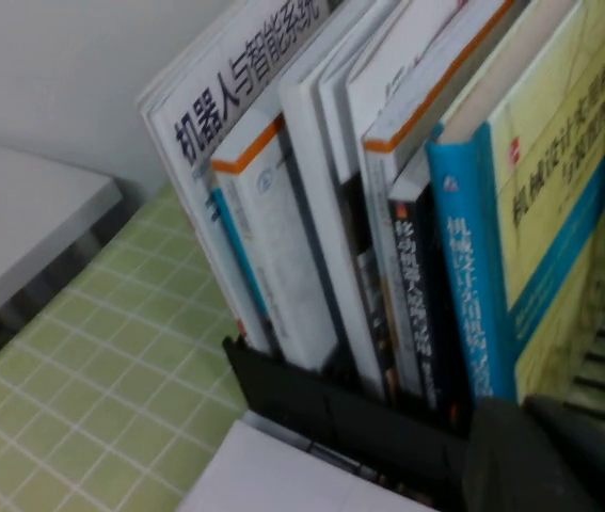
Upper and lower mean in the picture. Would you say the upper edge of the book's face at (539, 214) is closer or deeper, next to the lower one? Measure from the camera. closer
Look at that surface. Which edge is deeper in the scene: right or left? the right edge
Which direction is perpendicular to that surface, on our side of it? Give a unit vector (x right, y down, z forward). x=0.77, y=0.24, z=-0.58
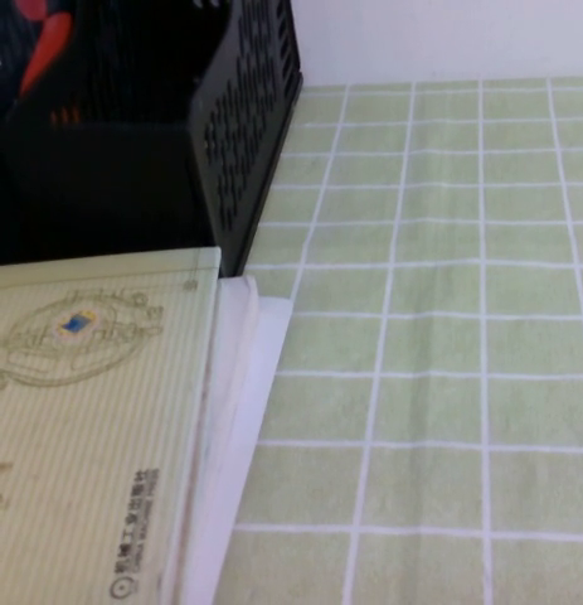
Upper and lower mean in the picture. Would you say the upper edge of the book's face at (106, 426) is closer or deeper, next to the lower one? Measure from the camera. deeper
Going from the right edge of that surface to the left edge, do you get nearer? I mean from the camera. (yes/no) no
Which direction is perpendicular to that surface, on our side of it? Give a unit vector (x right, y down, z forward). x=-0.11, y=-0.76, z=-0.64
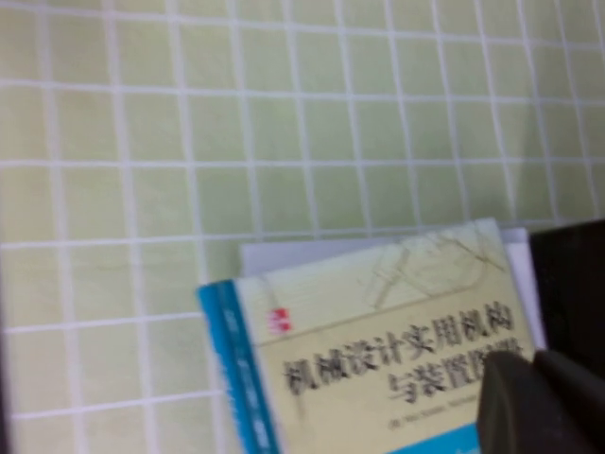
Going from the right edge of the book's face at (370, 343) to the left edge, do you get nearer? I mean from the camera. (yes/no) yes
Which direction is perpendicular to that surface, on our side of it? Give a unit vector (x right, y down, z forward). x=0.28, y=-0.23, z=-0.93
